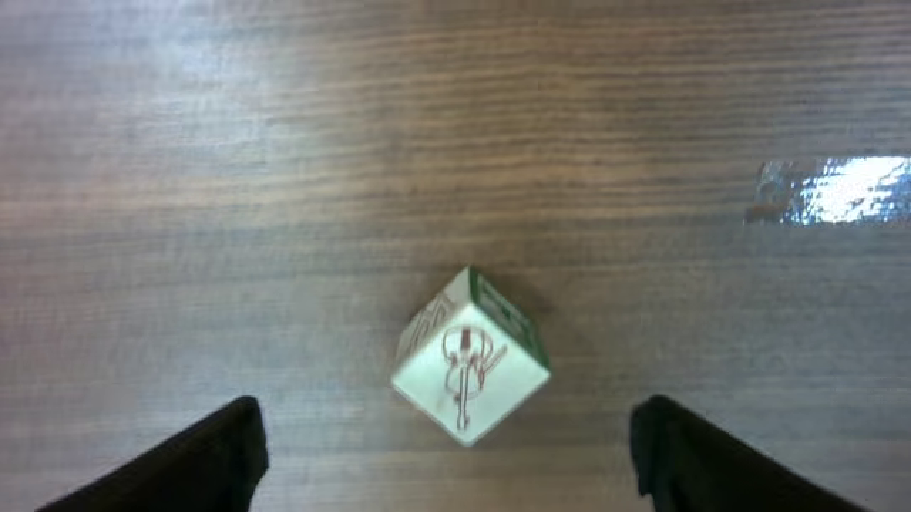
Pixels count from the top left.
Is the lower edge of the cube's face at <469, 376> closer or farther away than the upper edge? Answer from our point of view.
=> farther away
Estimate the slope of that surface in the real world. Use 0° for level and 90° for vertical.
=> 3°
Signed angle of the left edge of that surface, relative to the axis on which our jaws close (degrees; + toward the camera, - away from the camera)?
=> -1
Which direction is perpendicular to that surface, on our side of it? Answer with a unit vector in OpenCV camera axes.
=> (-0.02, 0.32, -0.95)
